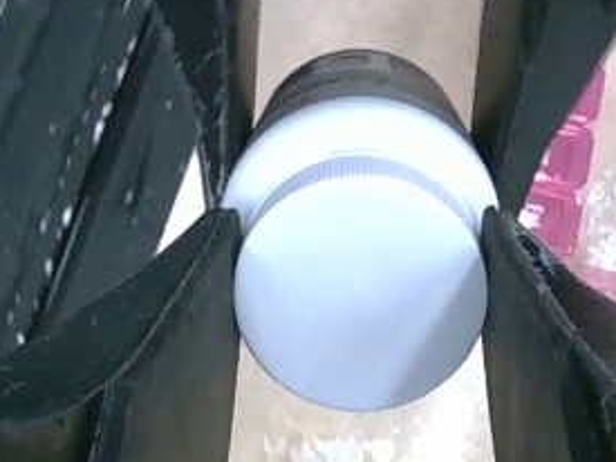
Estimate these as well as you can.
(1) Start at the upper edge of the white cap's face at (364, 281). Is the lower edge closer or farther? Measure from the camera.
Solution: Farther
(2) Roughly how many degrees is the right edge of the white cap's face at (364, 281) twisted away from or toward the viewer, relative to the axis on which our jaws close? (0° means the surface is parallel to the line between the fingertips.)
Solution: 1 deg away
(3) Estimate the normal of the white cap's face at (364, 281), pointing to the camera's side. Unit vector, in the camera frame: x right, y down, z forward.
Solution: [-0.05, 0.36, -0.93]
